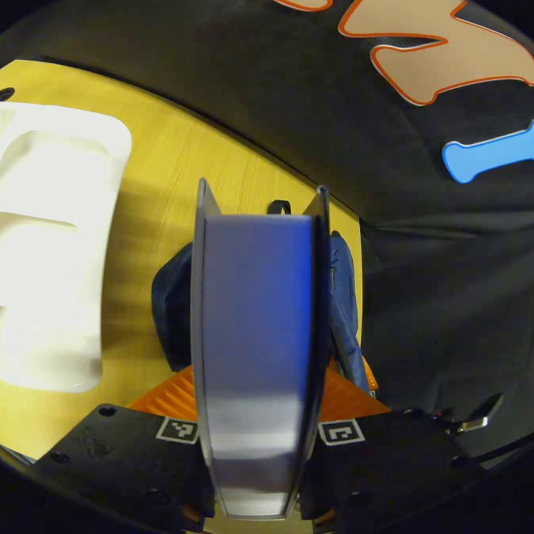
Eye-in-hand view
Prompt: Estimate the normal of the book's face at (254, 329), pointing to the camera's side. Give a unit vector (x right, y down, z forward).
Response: [0.08, -0.06, -1.00]

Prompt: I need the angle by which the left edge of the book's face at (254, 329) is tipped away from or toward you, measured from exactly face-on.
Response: 2° toward me.

